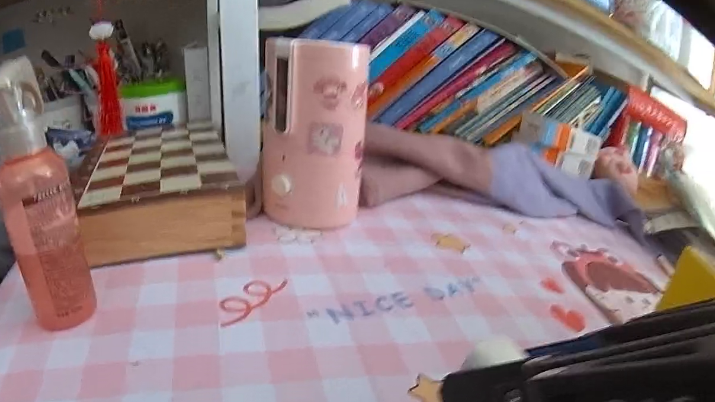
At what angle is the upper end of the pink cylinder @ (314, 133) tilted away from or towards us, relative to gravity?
0°.
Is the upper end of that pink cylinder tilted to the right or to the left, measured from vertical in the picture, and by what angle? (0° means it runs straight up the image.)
Right by 5°.
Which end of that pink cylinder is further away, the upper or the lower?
Lower.
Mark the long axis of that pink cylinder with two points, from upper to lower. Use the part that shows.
(321, 40) and (305, 227)
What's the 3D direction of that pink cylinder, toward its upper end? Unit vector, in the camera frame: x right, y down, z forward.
(0.16, -0.92, -0.36)
